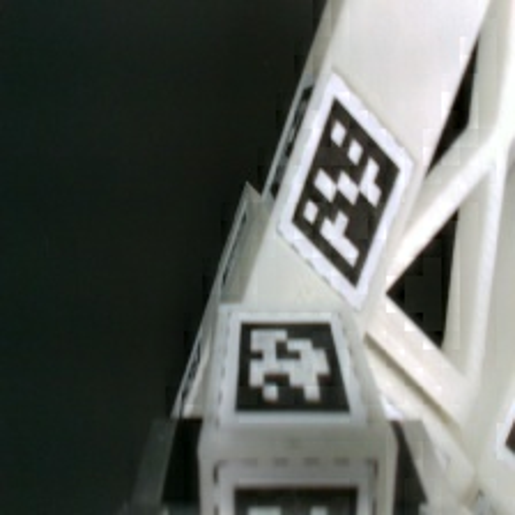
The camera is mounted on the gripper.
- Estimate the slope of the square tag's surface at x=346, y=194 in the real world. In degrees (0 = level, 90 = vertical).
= 3 degrees
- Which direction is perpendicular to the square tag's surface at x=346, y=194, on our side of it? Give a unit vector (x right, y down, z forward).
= (0.07, 0.17, -0.98)
